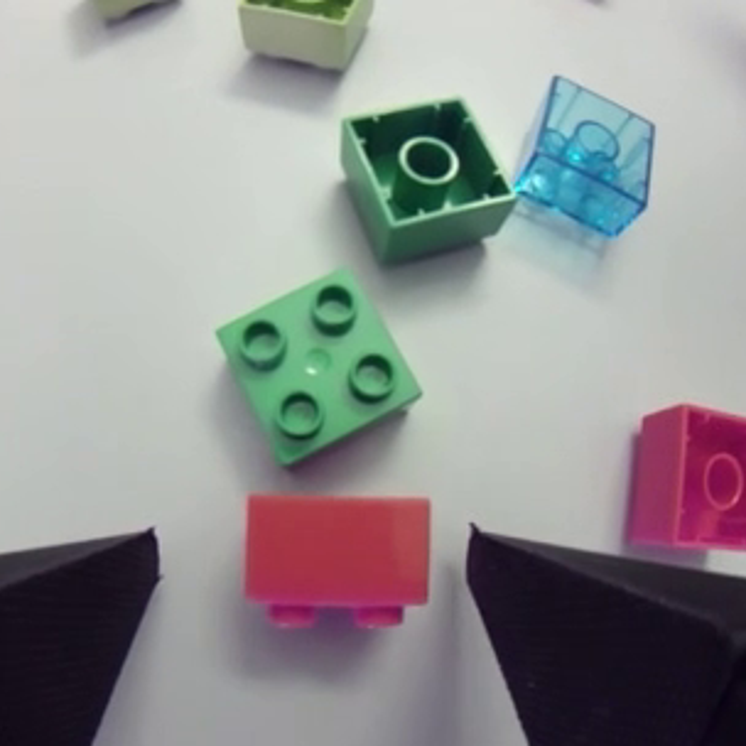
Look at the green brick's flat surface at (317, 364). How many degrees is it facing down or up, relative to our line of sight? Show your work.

Normal (right, down, forward): (0.13, -0.23, -0.96)
Result: 14 degrees up.

